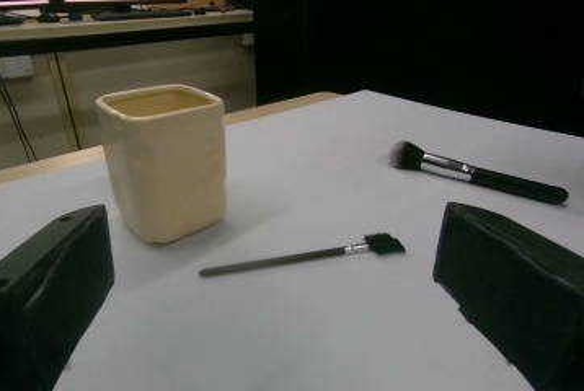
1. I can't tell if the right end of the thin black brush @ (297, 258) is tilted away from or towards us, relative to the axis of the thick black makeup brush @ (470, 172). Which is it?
Away from us
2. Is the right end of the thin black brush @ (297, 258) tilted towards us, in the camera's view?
No
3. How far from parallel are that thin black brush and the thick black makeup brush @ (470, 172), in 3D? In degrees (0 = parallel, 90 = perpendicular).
50 deg
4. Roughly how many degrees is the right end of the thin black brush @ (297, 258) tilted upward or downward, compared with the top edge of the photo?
Upward by 10 deg
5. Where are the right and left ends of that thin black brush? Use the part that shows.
(402, 240) and (199, 274)
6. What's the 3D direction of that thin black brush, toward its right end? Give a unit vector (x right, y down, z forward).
[0.94, -0.13, 0.31]
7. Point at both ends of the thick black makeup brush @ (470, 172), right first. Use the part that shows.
(567, 200) and (393, 150)
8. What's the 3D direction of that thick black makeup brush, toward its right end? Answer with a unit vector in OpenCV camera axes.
[0.86, 0.35, -0.37]
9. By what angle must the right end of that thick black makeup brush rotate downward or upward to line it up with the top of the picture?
Turn it upward by 16 deg
